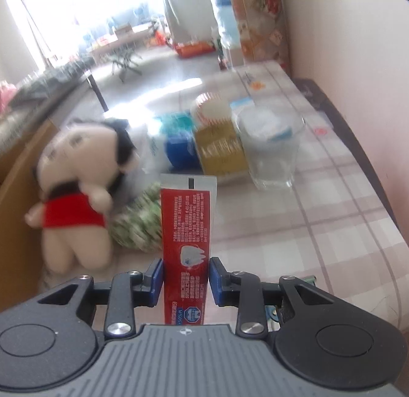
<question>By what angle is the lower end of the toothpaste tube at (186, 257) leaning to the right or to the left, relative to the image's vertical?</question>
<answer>to the left by 2°</answer>
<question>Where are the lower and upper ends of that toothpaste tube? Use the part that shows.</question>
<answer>(184, 325) and (189, 189)</answer>
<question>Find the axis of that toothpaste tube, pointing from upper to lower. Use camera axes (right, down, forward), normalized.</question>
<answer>(-0.04, 1.00, 0.05)</answer>
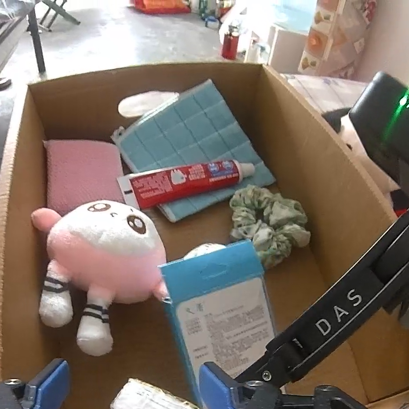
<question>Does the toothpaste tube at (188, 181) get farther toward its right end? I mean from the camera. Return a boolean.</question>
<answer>true</answer>
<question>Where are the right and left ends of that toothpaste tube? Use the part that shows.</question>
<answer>(254, 167) and (121, 197)</answer>
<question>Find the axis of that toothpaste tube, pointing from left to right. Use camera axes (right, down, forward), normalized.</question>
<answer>(0.91, -0.23, 0.34)</answer>
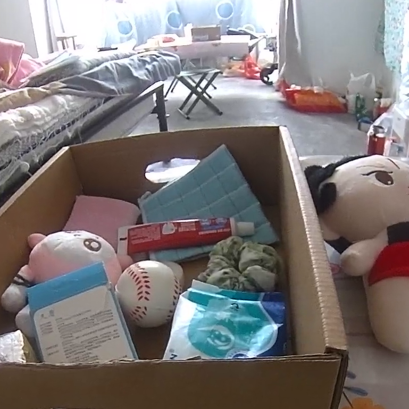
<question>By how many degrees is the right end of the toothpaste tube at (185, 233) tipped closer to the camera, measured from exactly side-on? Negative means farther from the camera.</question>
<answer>4</answer>
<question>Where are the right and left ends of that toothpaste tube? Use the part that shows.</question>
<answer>(254, 225) and (116, 244)</answer>
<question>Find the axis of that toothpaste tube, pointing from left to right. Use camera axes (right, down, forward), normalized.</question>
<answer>(0.99, -0.13, -0.01)</answer>
